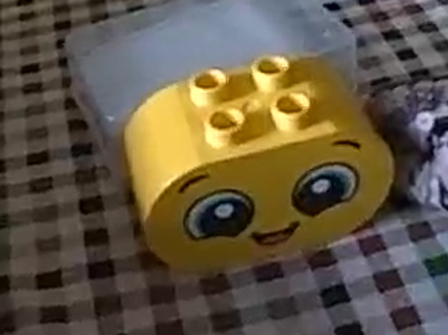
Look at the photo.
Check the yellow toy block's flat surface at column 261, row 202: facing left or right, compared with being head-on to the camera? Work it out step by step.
Normal (right, down, forward): (0.24, 0.64, -0.73)
Result: right
